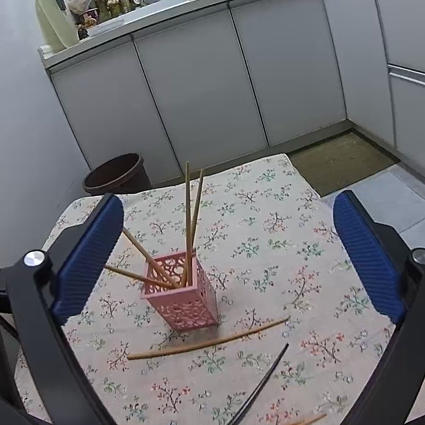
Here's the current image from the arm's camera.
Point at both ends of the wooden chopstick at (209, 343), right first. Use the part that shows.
(289, 318) and (127, 357)
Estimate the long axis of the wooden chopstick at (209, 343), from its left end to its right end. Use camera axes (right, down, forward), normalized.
x=0.94, y=-0.33, z=-0.07
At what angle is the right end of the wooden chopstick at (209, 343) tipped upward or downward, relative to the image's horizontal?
14 degrees up
